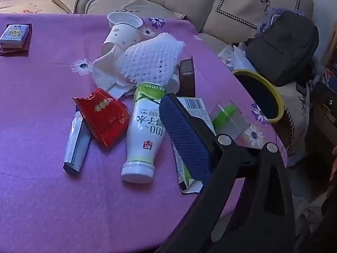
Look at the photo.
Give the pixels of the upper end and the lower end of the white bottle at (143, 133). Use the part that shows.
(147, 82) and (137, 183)

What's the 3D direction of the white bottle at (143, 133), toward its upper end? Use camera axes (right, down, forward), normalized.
x=-0.03, y=-0.88, z=0.48

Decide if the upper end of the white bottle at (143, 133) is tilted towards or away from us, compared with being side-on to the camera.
away from us

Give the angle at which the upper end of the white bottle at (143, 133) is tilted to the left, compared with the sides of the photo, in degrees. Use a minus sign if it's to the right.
-5

